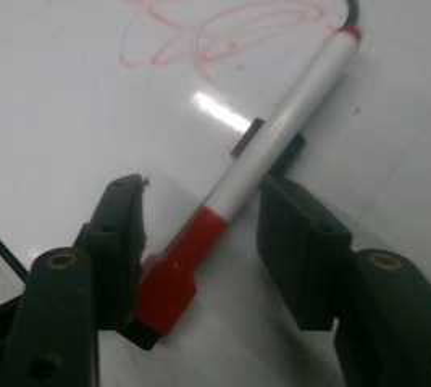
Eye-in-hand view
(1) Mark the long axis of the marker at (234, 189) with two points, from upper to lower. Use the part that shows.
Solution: (356, 26) and (124, 335)
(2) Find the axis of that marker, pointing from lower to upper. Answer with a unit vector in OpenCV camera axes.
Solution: (0.59, -0.78, 0.20)
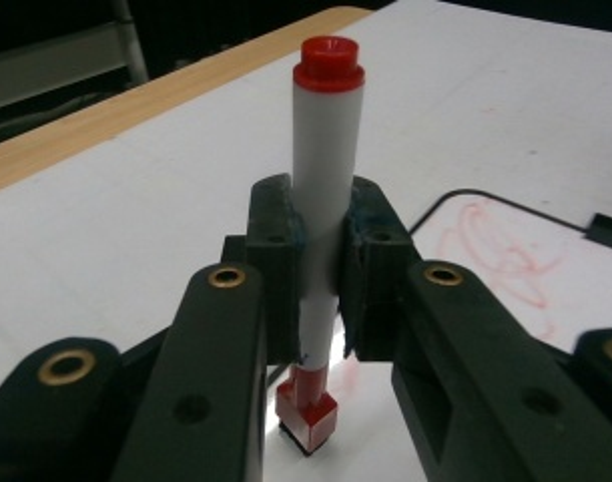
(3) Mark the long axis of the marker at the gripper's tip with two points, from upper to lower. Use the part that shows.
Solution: (331, 37) and (308, 452)
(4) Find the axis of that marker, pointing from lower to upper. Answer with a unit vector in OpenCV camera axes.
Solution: (0.03, -0.87, -0.48)
